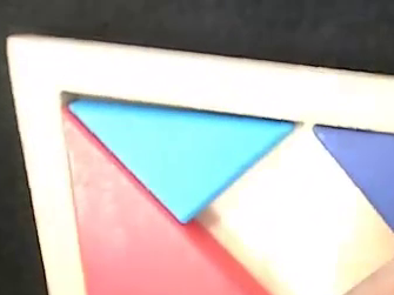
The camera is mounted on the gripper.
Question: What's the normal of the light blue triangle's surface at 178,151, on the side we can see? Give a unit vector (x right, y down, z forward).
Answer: [-0.22, 0.21, -0.95]

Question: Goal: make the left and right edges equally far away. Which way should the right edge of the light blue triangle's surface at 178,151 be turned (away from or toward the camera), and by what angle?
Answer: Turn it 15 deg away from the camera

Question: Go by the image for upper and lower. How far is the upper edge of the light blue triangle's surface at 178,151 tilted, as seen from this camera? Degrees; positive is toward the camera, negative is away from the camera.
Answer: 13

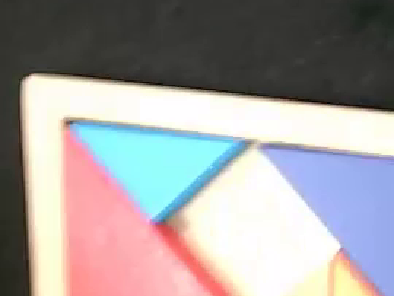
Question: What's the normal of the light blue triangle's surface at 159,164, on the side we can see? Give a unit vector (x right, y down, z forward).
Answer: [-0.38, 0.03, -0.92]

